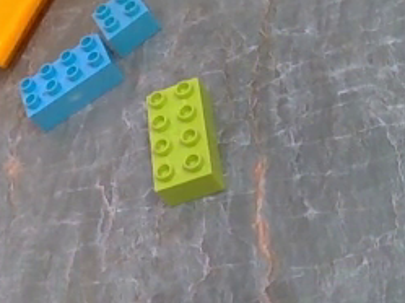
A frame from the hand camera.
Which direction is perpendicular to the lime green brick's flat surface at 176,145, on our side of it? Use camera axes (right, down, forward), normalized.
(-0.42, -0.48, -0.77)

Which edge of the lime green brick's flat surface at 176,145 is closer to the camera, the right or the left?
Right

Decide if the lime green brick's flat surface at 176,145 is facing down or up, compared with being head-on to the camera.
Up

